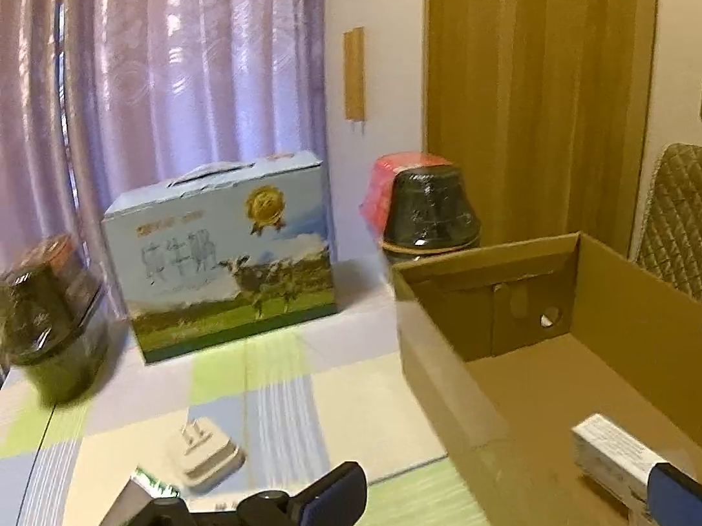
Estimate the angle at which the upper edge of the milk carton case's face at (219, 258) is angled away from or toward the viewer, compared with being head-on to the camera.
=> 20° toward the viewer
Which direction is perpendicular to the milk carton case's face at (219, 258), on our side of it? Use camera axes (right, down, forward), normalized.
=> [0.23, 0.35, -0.91]
